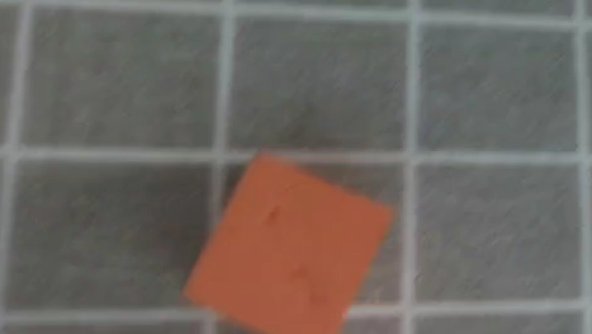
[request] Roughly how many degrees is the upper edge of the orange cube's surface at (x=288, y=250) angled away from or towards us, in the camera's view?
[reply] 0°.
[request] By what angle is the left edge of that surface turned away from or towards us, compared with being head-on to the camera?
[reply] 2° towards.
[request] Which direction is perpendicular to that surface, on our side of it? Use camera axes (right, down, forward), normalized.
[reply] x=0.03, y=-0.06, z=-1.00
